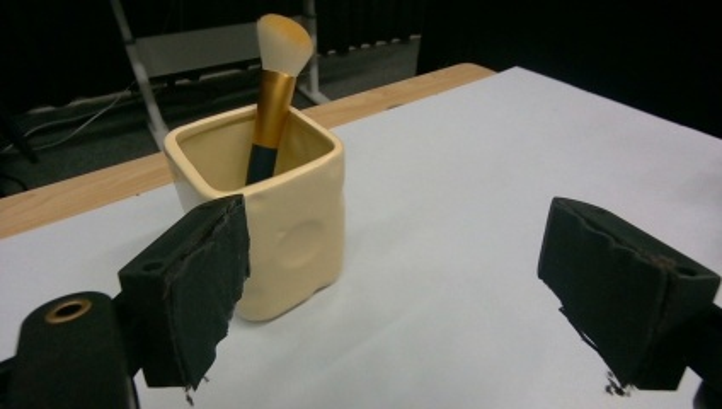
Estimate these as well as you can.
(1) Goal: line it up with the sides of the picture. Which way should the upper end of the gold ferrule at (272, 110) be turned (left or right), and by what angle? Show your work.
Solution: Ends: upper (279, 72); lower (265, 147)
Result: Turn it left by 11 deg.
